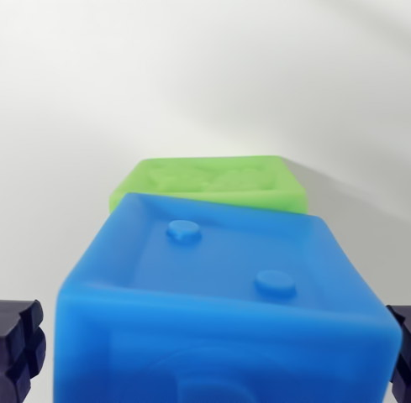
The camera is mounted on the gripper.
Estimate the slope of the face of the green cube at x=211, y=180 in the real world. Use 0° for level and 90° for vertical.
87°
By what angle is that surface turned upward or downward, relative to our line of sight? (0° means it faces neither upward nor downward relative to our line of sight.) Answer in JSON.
{"direction": "up", "degrees": 74}
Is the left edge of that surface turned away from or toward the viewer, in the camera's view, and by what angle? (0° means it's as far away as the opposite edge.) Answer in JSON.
{"direction": "away", "degrees": 2}
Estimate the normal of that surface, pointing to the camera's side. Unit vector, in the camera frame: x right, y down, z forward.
[-0.01, -0.95, -0.32]
